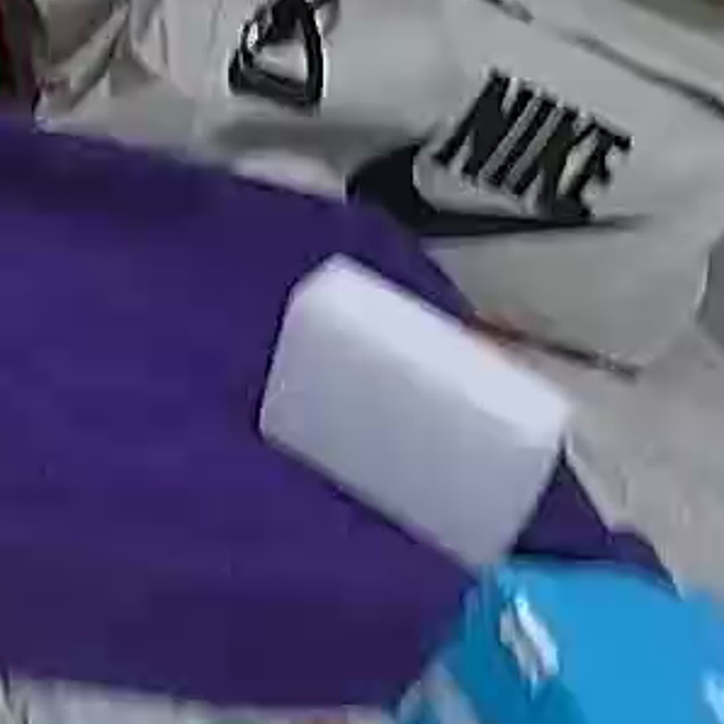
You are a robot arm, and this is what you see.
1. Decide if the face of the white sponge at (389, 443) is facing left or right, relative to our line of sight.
Left.
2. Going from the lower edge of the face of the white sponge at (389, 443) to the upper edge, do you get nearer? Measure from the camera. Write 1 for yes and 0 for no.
1
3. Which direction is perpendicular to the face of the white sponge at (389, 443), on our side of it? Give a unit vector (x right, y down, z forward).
[-0.41, 0.38, -0.83]
